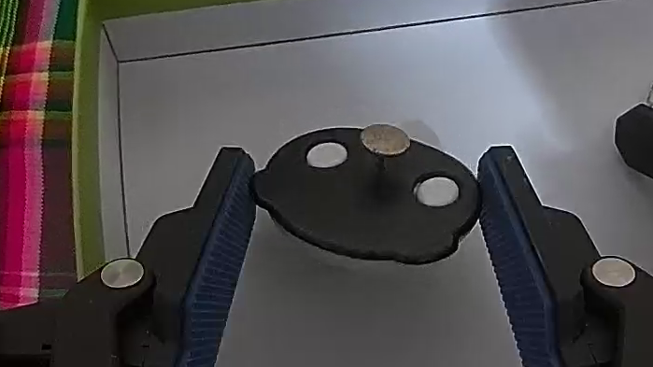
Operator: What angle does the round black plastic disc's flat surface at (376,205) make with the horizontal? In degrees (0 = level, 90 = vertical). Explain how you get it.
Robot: Normal (right, down, forward): x=-0.04, y=-0.44, z=-0.90
Up: x=0.08, y=-0.35, z=-0.93
Result: 9°
